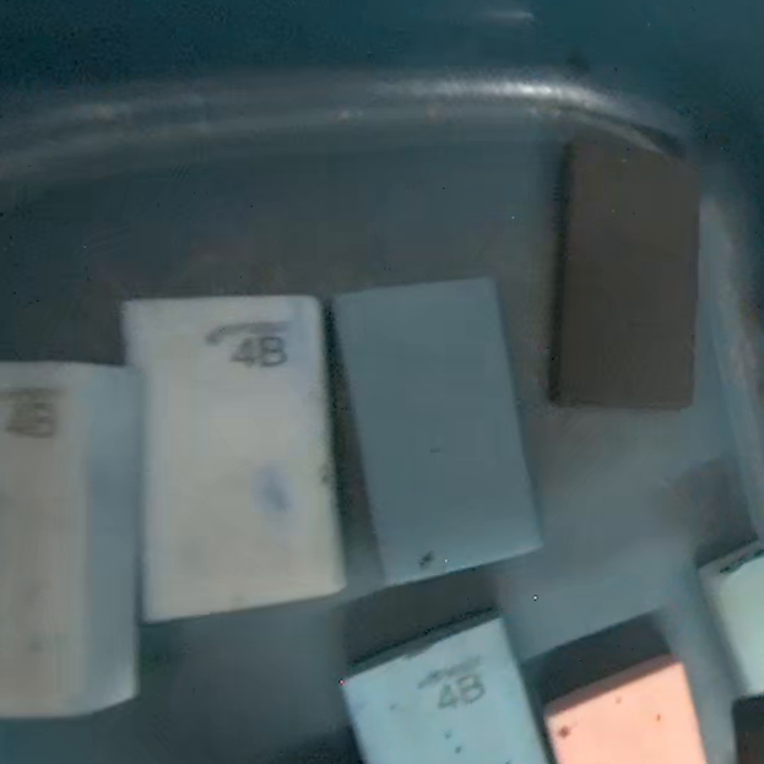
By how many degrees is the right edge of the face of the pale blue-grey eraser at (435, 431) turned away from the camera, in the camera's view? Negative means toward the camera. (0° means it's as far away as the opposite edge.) -1
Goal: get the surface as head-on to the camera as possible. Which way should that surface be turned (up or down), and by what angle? 0 degrees
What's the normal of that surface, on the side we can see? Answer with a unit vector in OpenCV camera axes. [-0.07, -0.05, -1.00]
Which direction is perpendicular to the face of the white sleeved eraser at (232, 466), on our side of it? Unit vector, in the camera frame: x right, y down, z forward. [-0.06, -0.04, -1.00]
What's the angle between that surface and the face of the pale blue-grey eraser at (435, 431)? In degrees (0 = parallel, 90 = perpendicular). 1 degree
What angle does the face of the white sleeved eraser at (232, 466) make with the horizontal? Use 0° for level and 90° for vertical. 1 degree
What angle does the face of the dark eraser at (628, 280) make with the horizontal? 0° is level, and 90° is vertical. 1 degree
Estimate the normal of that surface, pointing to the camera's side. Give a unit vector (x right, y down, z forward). [-0.09, -0.07, -0.99]
